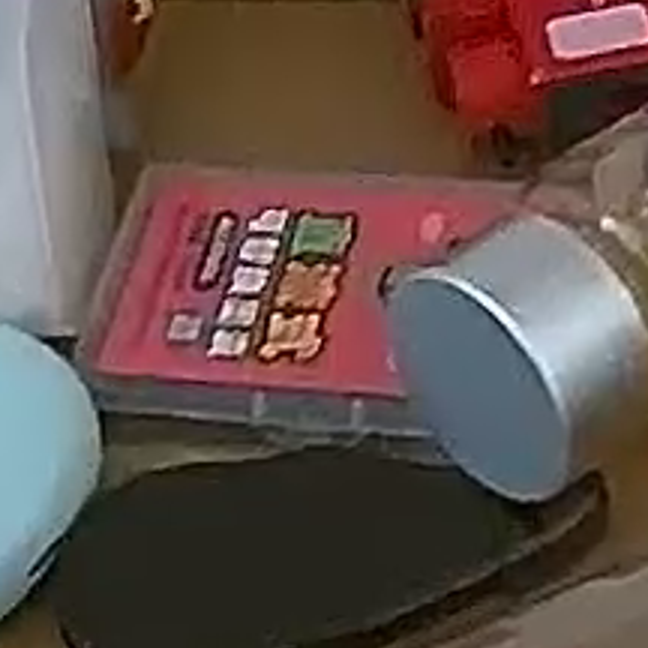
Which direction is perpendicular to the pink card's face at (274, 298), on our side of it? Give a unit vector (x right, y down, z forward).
x=-0.11, y=-0.63, z=-0.77
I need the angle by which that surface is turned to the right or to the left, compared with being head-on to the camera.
9° to the left
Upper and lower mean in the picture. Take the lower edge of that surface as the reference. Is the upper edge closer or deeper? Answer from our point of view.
deeper
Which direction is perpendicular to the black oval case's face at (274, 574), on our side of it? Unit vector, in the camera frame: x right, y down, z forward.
x=-0.13, y=-0.59, z=-0.80
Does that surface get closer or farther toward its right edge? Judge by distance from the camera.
closer
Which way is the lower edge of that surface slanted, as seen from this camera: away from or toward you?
toward me
